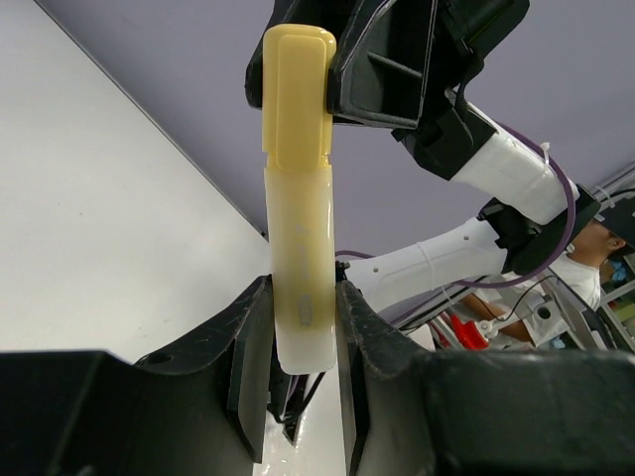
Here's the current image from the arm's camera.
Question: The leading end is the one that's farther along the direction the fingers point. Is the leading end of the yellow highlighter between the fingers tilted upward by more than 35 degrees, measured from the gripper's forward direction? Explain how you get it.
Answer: Ends: upper (291,24); lower (307,374)
Axis, lower to upper (right, down, forward): [-0.03, -0.95, -0.30]
Fingers: [0.00, -0.77, 0.64]
Result: yes

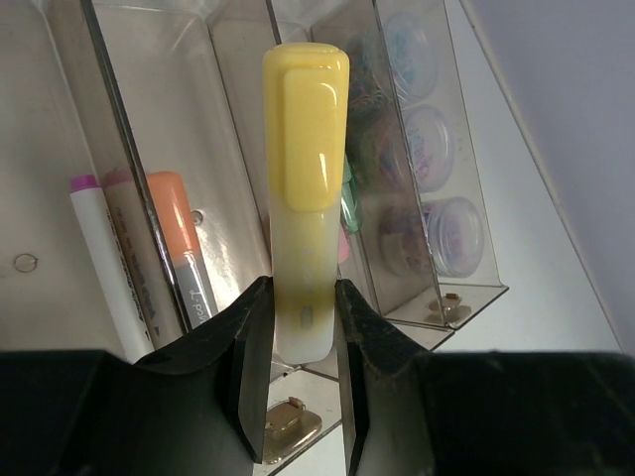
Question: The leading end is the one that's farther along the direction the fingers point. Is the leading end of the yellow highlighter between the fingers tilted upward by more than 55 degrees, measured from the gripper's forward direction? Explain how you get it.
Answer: Ends: upper (301,42); lower (304,363)
Axis, lower to upper (right, down, forward): [0.01, -0.86, -0.51]
Fingers: [0.00, -0.77, 0.64]
Result: yes

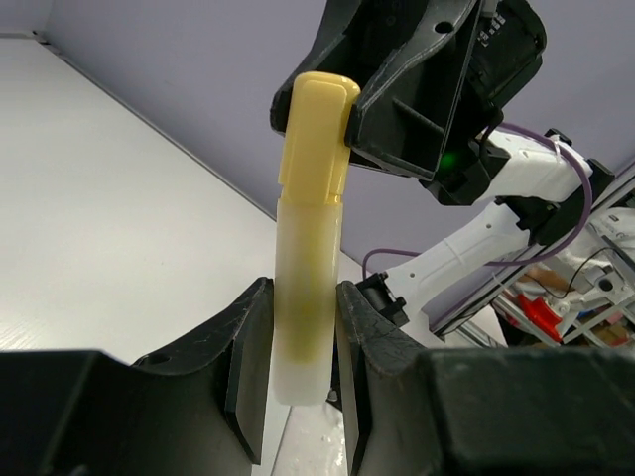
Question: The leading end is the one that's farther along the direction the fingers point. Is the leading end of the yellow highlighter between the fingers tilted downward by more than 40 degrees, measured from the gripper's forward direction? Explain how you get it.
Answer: Ends: upper (320,72); lower (298,405)
Axis, lower to upper (right, down, forward): [0.07, -0.99, -0.15]
Fingers: [0.00, -0.77, 0.64]
Result: no

